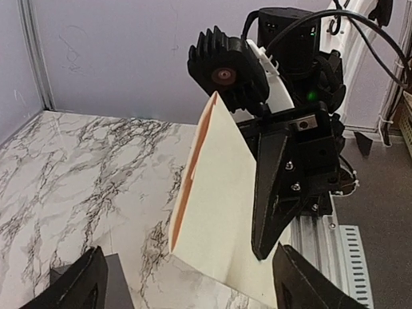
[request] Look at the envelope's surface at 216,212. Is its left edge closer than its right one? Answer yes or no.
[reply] Yes.
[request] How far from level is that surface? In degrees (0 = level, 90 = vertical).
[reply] 63 degrees.
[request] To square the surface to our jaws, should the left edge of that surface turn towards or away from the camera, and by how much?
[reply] Turn it away from the camera by 54 degrees.
